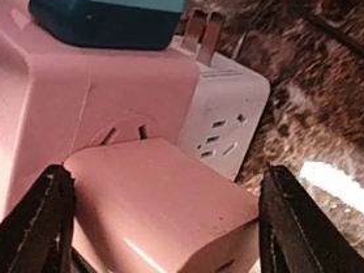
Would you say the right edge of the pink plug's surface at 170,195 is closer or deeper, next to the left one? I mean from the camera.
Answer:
deeper
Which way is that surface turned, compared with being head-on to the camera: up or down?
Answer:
up
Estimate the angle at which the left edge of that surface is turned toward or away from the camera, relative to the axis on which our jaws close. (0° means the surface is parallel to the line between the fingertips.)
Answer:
10° toward
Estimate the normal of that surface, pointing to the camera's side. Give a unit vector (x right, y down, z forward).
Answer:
x=0.18, y=-0.86, z=-0.48
